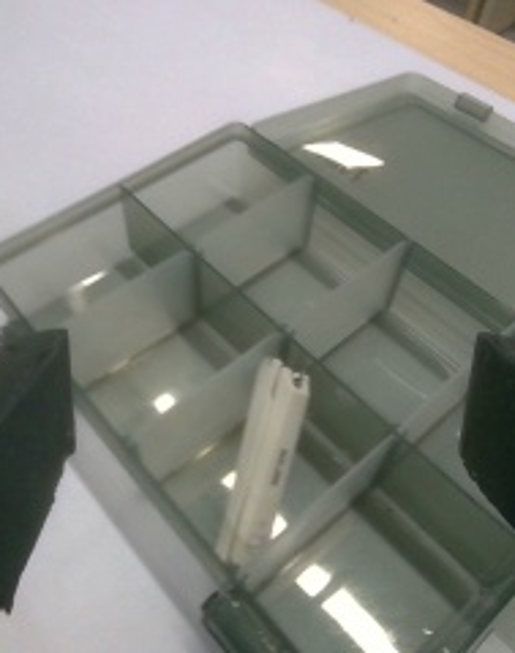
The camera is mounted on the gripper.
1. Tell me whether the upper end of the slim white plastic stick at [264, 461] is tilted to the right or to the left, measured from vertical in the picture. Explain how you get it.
Ends: upper [290, 361]; lower [236, 567]
Result: right
